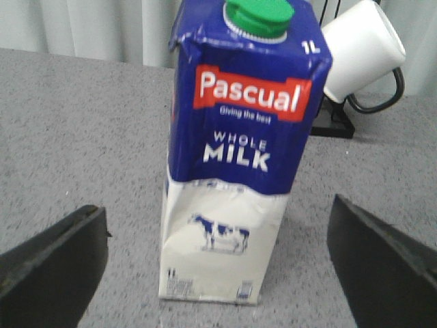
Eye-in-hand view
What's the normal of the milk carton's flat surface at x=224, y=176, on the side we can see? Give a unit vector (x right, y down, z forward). x=-0.04, y=0.56, z=-0.83
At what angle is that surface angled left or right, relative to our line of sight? left by 2 degrees
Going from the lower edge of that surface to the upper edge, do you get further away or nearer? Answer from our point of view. nearer
